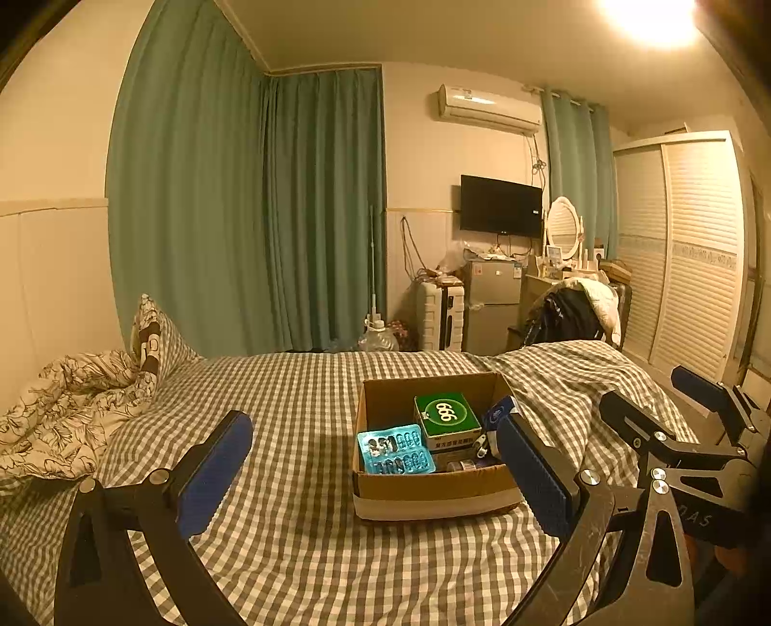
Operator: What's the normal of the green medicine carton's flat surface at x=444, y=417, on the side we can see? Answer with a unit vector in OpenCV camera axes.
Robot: [-0.04, -0.94, -0.35]
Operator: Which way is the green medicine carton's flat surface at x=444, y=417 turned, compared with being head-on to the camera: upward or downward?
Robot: up
